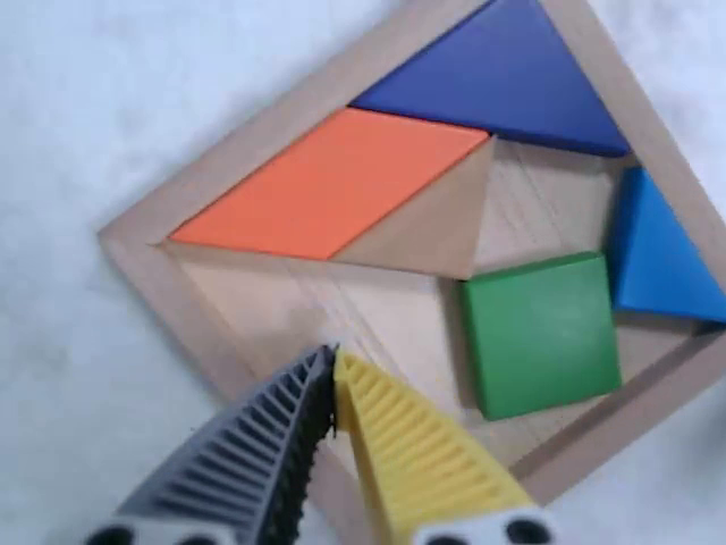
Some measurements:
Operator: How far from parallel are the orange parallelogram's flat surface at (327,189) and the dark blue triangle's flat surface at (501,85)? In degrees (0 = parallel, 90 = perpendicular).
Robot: 1 degree
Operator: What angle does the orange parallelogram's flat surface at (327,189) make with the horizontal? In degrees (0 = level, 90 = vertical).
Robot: 2 degrees
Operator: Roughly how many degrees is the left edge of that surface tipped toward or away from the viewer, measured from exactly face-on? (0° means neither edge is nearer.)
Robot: Toward the viewer by 1 degree
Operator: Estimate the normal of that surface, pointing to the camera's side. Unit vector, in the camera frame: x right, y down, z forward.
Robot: [0.09, 0.09, -0.99]
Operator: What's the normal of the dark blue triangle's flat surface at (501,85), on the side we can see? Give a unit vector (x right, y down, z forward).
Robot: [0.09, 0.08, -0.99]
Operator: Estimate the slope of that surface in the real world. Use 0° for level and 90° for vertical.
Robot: 1 degree
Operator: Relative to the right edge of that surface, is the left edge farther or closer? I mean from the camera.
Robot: Closer
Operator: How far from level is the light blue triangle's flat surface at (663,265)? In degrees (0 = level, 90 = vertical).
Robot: 3 degrees
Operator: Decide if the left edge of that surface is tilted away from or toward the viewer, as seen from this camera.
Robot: Toward the viewer
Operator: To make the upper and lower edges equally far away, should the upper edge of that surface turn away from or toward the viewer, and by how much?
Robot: Turn it away from the viewer by 1 degree
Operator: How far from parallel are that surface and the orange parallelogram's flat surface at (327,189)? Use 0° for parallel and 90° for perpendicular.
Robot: 4 degrees
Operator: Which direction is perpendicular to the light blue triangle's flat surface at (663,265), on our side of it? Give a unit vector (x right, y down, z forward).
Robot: [0.12, 0.03, -0.99]
